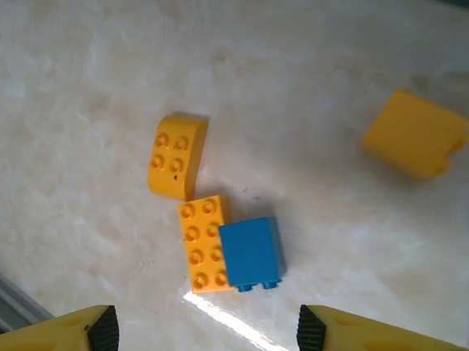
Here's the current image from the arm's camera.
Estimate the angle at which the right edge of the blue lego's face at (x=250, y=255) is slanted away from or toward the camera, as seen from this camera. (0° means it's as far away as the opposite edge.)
15 degrees toward
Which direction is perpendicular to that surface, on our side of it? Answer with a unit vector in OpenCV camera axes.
(-0.30, -0.12, -0.95)
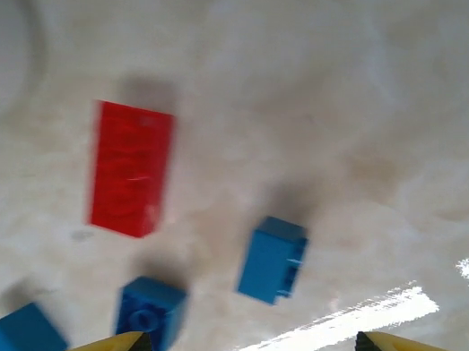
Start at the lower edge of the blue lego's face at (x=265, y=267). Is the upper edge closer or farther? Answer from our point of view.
Closer
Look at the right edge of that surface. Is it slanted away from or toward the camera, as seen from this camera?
Toward
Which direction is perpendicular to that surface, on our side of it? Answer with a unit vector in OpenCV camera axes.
(-0.30, 0.10, -0.95)
